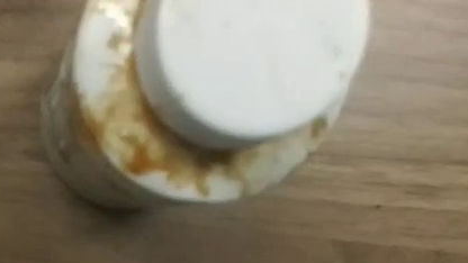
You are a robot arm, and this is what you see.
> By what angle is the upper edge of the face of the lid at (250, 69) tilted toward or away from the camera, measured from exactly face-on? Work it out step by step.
Normal (right, down, forward): (0.28, -0.07, -0.96)
Result: Away by 8 degrees.
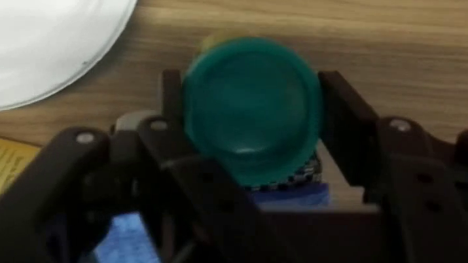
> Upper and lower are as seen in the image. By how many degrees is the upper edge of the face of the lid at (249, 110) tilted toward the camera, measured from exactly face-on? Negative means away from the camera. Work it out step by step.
Normal (right, down, forward): (-0.05, 0.24, -0.97)
Result: 12
